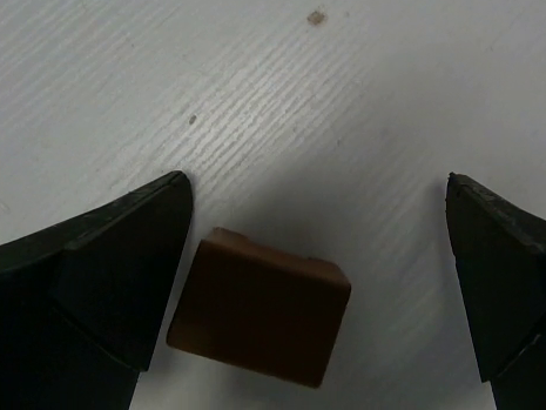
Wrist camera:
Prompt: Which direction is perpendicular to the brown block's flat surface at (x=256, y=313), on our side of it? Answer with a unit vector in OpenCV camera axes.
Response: (0.00, 0.09, -1.00)

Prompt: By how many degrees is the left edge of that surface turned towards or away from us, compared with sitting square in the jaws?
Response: Towards by 8 degrees

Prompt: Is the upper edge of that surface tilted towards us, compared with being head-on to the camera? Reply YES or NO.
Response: YES

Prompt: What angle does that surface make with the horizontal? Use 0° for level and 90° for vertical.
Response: 1 degree

